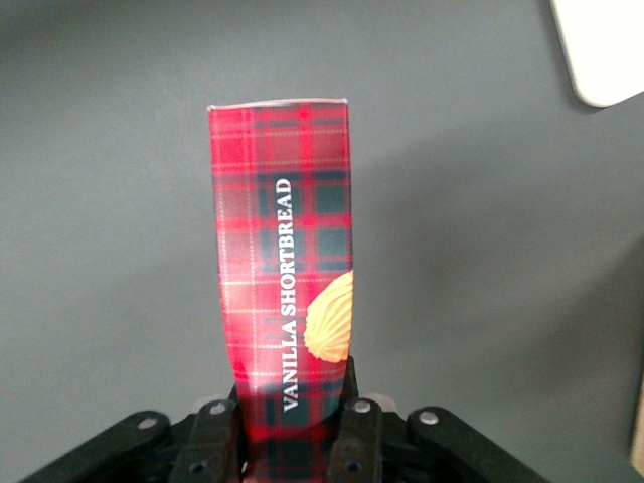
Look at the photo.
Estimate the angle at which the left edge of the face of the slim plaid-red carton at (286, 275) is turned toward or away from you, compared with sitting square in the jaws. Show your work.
Normal (right, down, forward): [-0.03, 0.09, -1.00]
Line between the fingertips: [1.00, -0.01, 0.00]
Result: 1 degree away

